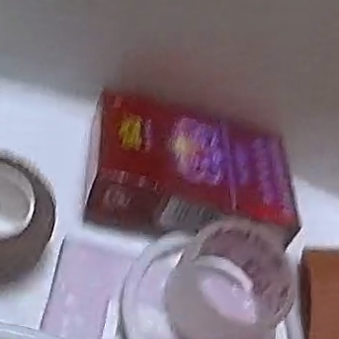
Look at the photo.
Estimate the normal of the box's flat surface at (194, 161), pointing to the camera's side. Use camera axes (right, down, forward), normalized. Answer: (0.33, -0.67, -0.66)
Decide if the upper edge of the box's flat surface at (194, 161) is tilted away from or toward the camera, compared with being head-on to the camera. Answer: away from the camera
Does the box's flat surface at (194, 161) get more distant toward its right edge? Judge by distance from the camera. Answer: yes
